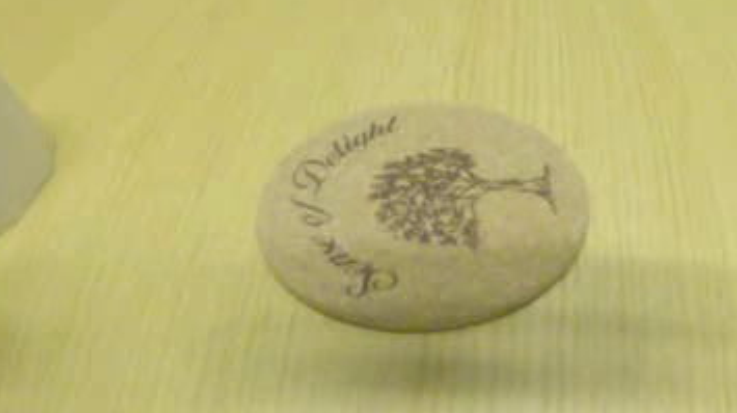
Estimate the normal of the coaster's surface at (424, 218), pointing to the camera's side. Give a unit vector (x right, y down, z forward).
[-0.09, -0.62, -0.78]
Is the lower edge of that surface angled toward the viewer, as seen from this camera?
Yes.
